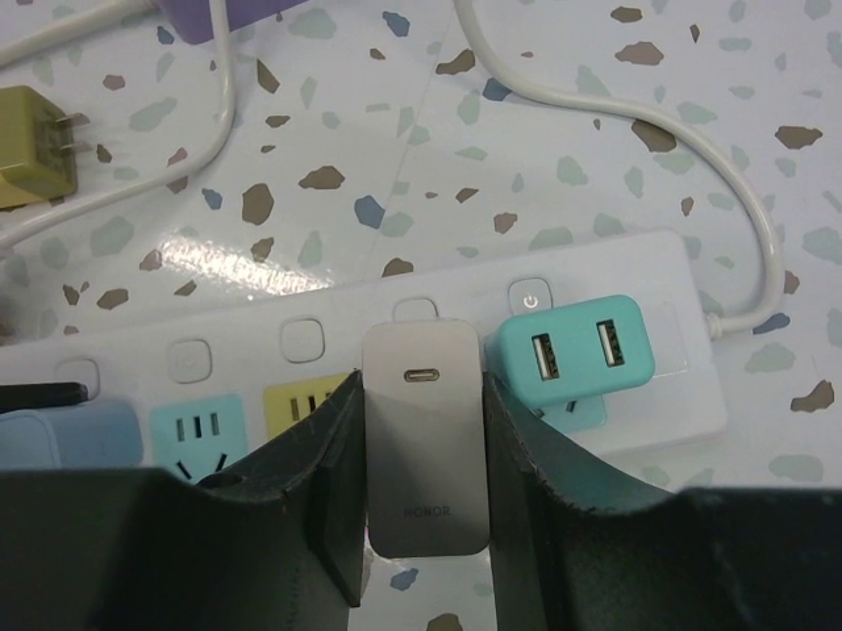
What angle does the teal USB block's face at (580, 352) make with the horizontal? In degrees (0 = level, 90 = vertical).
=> 1°.
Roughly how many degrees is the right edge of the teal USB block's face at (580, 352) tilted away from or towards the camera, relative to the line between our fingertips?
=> Towards by 1°.
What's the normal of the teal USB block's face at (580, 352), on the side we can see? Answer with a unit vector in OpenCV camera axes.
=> (-0.04, -0.15, -0.99)
